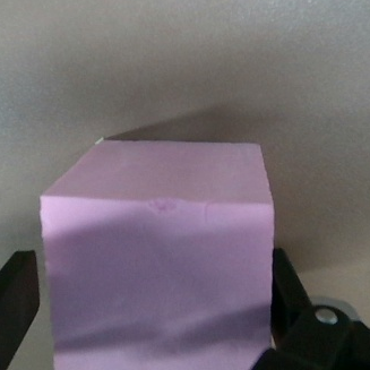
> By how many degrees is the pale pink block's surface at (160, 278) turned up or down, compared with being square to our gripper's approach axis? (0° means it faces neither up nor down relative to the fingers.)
Down by 4 deg
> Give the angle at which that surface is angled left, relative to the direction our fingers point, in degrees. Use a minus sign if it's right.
5
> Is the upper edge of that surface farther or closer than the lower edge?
Closer
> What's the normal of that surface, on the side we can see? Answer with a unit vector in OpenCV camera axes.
(-0.06, 0.36, -0.93)
